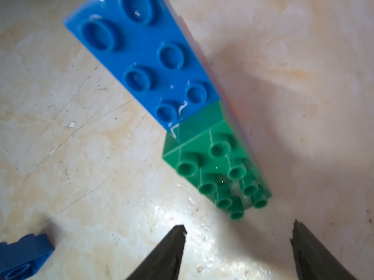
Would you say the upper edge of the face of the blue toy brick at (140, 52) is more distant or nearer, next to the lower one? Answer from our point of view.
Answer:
nearer
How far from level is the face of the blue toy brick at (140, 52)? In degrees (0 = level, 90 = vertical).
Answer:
49 degrees
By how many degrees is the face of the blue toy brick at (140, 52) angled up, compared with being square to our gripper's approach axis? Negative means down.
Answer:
-10
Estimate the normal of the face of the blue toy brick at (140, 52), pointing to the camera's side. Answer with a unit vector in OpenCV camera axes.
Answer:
(0.00, 0.56, -0.83)
